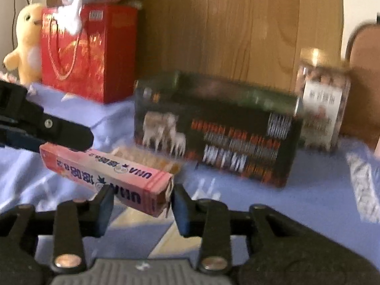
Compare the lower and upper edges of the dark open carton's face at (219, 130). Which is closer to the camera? The upper edge
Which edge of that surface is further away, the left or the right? The left edge
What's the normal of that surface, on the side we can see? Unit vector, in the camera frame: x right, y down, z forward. x=-0.39, y=0.33, z=-0.86
